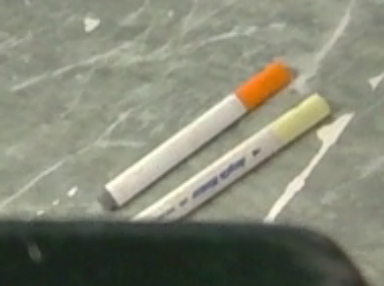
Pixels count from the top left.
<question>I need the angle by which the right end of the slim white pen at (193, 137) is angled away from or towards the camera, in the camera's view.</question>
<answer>11° away</answer>
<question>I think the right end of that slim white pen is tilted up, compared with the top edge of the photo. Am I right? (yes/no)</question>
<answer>yes</answer>
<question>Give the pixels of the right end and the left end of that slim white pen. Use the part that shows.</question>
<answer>(288, 68) and (102, 203)</answer>
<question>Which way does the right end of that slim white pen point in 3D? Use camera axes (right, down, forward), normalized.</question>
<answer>(0.77, -0.60, 0.18)</answer>
